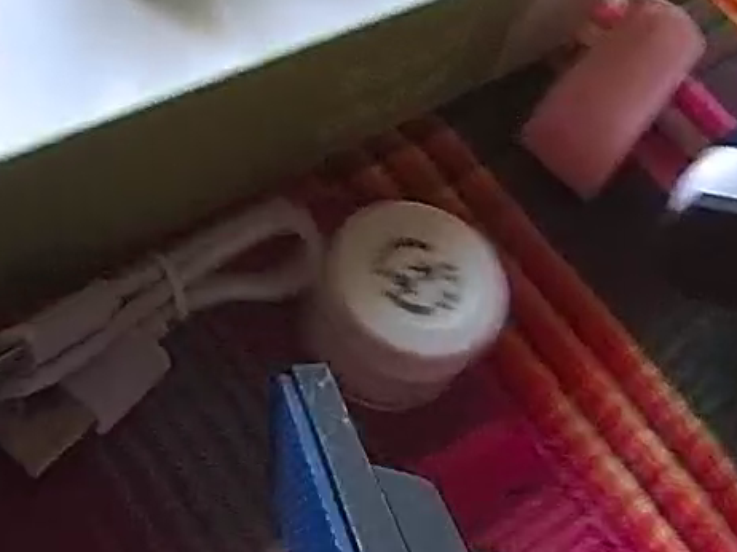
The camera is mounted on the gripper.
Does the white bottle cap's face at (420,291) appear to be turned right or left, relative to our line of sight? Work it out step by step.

Normal (right, down, forward): [0.26, -0.52, -0.81]
Result: Right.

